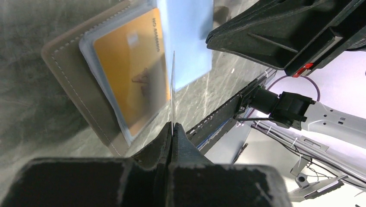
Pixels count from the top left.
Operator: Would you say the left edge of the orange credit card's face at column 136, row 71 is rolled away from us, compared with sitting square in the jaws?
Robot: No.
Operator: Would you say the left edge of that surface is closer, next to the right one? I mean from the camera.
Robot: Yes.
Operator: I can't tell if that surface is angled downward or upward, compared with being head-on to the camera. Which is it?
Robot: Downward.
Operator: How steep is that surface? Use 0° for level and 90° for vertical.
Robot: 5°.
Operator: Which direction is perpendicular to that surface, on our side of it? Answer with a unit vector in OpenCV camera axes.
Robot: [0.83, 0.38, -0.42]
